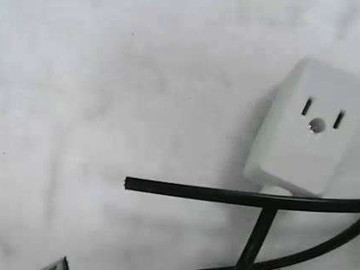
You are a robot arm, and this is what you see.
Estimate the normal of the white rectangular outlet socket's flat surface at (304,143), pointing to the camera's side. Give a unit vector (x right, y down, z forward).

x=0.08, y=-0.16, z=-0.98

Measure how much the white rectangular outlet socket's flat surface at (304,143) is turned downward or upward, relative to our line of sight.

upward by 8 degrees

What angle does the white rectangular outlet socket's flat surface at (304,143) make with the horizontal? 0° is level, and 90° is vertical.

3 degrees

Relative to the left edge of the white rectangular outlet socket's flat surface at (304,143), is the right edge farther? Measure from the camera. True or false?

true

